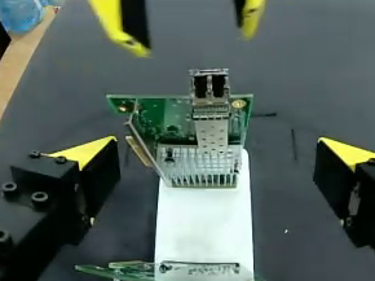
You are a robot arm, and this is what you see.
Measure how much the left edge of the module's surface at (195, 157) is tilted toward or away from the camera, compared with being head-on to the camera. 5 degrees away from the camera
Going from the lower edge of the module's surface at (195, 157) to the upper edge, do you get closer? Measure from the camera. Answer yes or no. Yes
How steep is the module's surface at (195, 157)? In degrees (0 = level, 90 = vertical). 88 degrees
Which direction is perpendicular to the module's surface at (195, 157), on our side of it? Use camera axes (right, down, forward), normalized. (-0.05, 0.90, -0.43)
